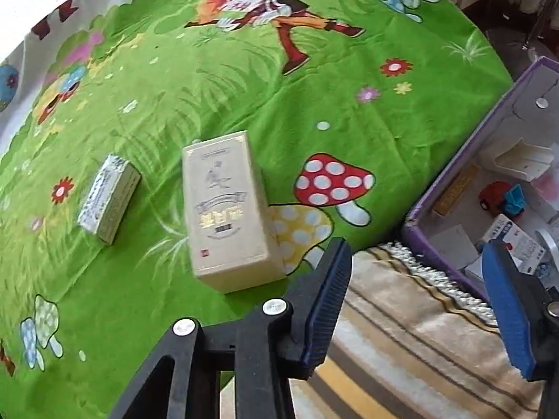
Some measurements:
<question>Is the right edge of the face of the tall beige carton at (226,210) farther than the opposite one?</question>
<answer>Nope</answer>
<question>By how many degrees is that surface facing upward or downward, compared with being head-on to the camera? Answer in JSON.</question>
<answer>{"direction": "up", "degrees": 24}</answer>
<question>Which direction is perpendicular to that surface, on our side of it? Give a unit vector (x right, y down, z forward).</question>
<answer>x=-0.20, y=-0.39, z=-0.90</answer>
